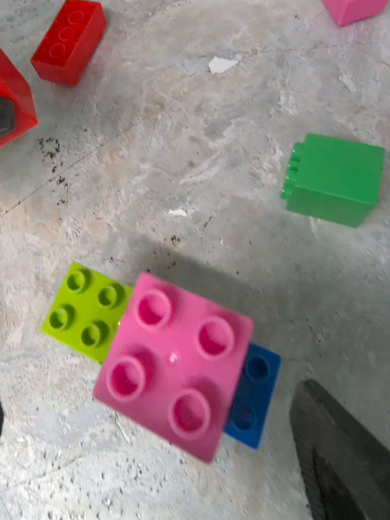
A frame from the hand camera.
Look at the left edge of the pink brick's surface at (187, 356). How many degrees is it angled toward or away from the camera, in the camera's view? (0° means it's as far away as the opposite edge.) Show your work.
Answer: Normal (right, down, forward): [-0.04, -0.11, -0.99]
Result: 4 deg away
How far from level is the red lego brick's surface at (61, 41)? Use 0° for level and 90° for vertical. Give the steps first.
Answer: Normal (right, down, forward): [0.04, -0.22, -0.98]
Up: [-0.02, -0.26, -0.97]
Result: 4 deg
